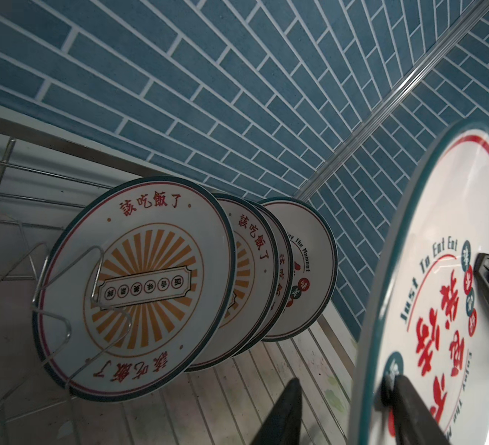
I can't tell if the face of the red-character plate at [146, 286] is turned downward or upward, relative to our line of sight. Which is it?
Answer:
Up.
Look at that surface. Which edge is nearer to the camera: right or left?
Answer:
Right.
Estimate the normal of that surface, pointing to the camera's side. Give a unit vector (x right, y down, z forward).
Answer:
x=-0.44, y=-0.35, z=-0.83
